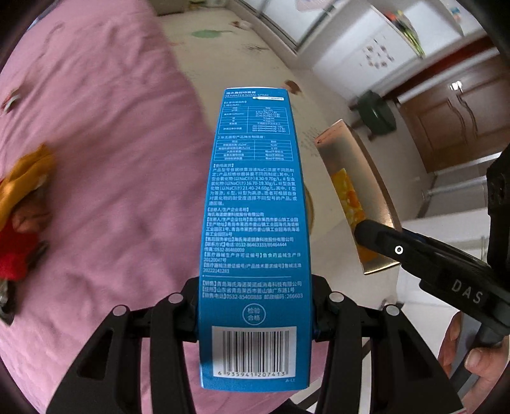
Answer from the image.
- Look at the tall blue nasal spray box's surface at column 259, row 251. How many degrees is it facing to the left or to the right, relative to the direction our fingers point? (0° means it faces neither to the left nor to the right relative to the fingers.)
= 1° left
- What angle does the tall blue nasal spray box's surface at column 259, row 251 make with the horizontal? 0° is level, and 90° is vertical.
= 26°
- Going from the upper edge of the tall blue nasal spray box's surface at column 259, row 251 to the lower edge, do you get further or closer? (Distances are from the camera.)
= closer
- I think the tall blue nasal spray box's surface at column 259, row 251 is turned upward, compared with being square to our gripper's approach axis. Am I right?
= yes
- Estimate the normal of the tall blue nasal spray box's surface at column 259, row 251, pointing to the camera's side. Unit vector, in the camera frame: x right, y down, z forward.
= (-0.01, -0.40, -0.92)
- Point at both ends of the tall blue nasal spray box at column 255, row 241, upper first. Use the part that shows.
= column 253, row 86 and column 257, row 394
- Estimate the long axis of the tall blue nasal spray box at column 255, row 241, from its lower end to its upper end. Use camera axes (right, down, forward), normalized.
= (-0.01, -0.92, 0.40)
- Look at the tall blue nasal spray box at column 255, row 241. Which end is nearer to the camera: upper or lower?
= lower
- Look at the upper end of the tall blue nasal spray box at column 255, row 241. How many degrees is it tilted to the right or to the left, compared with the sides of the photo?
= 1° left
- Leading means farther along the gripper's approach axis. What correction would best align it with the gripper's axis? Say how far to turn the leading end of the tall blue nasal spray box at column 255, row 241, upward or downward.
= turn it 53° down
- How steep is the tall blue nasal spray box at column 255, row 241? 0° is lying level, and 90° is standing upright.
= 11°
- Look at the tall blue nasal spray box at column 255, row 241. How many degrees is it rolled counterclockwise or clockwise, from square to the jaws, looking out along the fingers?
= 1° CCW
